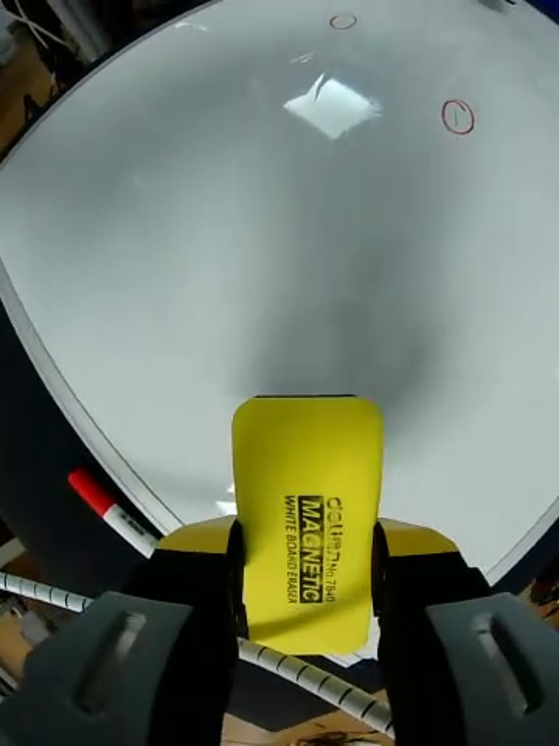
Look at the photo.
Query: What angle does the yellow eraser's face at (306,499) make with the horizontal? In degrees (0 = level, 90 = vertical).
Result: 8°
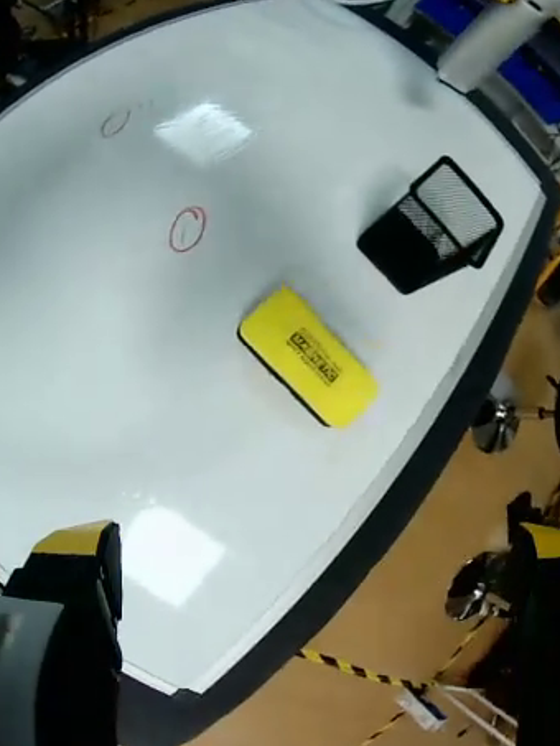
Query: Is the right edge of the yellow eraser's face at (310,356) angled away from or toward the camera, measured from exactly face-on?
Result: away from the camera
